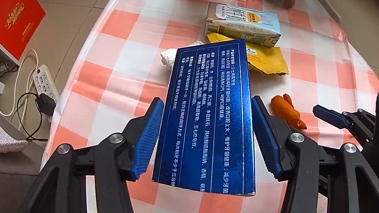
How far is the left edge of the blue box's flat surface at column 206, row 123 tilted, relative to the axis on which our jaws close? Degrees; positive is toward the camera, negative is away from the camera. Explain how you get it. Normal (right, down, forward): (-0.39, -0.48, -0.79)
Line between the fingertips: (1.00, 0.02, -0.08)
Result: -19
